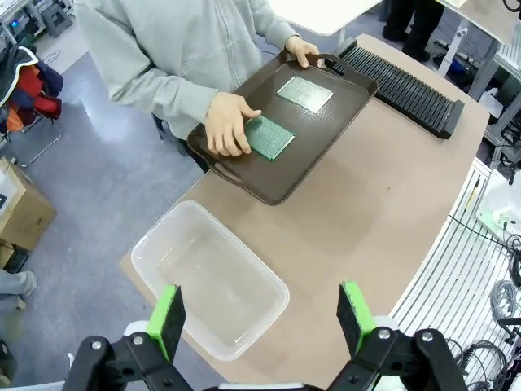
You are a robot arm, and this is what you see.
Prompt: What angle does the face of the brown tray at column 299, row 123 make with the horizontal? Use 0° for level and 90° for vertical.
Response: 5°

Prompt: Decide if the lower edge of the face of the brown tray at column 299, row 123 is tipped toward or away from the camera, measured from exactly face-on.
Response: Toward the camera

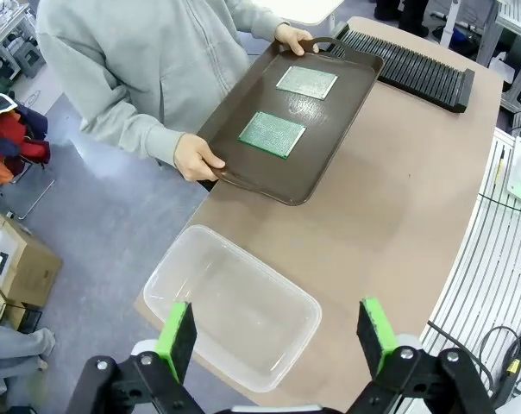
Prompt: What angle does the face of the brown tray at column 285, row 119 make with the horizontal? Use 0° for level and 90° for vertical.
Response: 8°

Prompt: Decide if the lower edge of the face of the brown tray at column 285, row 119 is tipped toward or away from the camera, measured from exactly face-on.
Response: Toward the camera

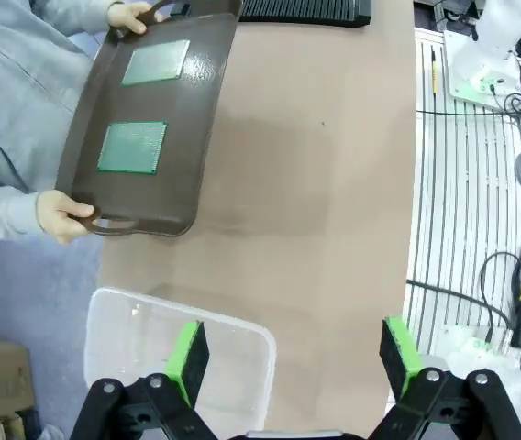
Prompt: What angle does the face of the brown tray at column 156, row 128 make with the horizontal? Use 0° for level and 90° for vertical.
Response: 7°

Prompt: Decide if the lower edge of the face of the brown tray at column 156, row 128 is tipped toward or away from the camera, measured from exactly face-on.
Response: Toward the camera

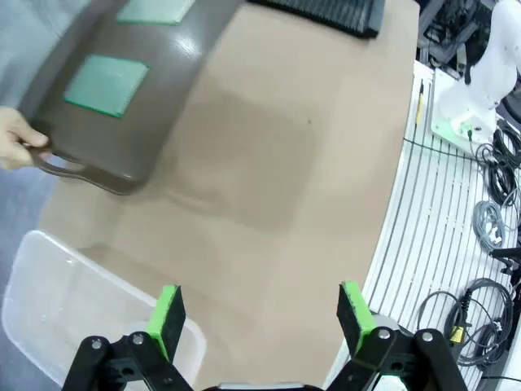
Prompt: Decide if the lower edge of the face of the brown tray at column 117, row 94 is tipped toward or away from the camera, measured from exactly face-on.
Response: Toward the camera

